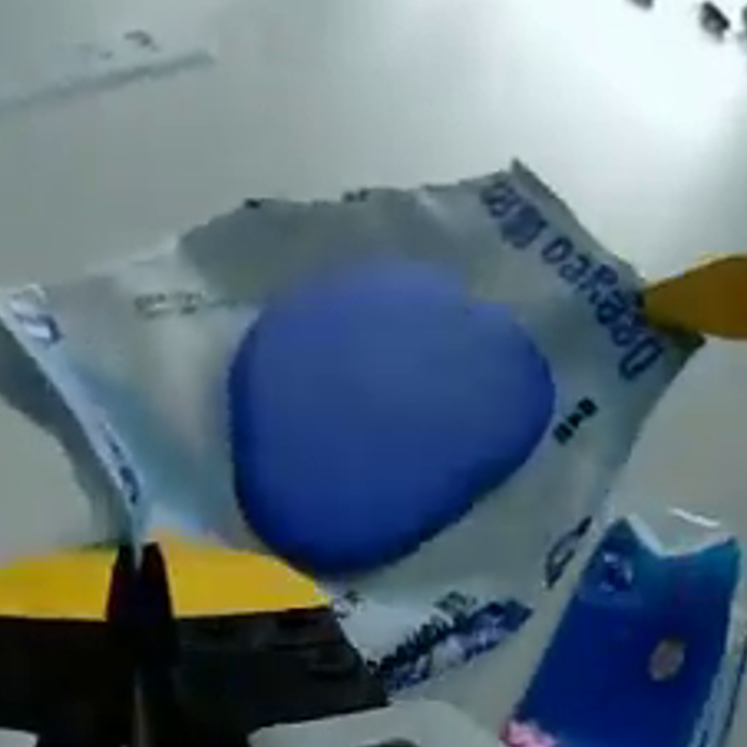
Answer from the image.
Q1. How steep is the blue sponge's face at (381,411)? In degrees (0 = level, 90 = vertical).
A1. 7 degrees

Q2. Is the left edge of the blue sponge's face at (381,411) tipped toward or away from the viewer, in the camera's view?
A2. toward

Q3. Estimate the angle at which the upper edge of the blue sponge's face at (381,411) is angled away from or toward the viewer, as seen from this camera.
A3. 27 degrees away

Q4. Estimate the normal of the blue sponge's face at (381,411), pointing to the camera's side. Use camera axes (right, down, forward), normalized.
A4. [0.38, -0.46, -0.80]

